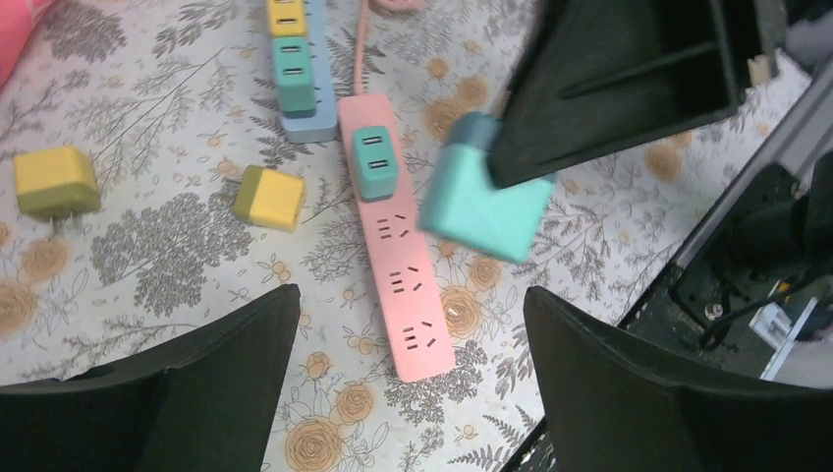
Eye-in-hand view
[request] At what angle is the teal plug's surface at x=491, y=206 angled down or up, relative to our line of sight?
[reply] 1° down.
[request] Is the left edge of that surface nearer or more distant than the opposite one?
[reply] Nearer.
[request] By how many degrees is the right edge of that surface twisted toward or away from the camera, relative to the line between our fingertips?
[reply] 12° away.
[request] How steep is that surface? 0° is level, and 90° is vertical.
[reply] 20°.
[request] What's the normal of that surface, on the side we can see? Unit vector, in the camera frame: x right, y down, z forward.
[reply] x=0.21, y=0.08, z=-0.98
